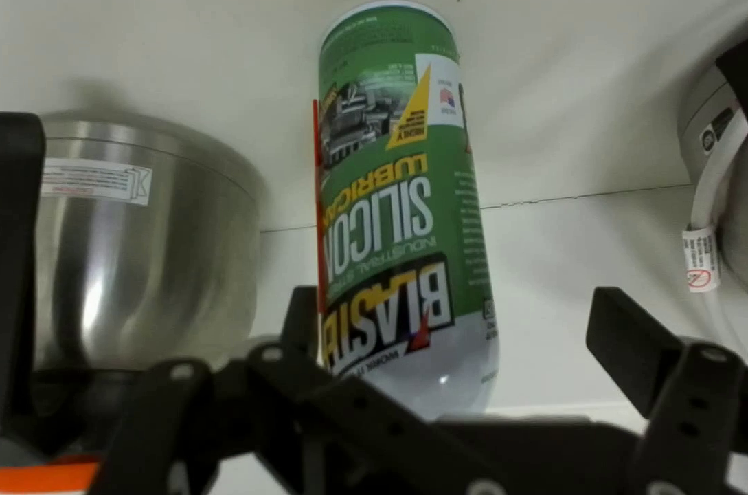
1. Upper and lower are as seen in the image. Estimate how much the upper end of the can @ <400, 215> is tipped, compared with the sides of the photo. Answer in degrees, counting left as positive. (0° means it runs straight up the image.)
6
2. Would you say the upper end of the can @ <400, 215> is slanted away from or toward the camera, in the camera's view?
Away.
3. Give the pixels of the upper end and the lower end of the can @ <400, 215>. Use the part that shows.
<376, 1> and <423, 418>
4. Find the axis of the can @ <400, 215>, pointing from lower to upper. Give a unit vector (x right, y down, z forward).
(-0.08, -0.93, 0.35)
